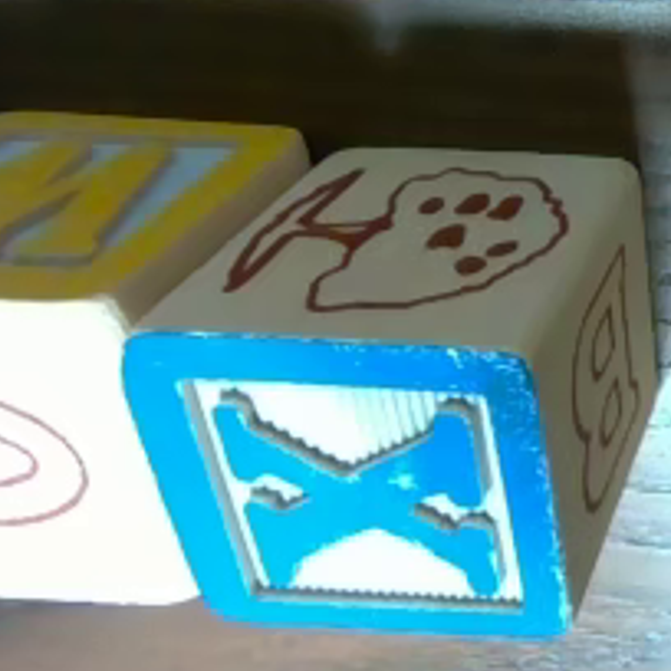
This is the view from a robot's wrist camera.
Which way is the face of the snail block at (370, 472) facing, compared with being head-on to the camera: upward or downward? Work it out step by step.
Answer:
Normal (right, down, forward): [-0.42, 0.53, -0.74]
Result: downward
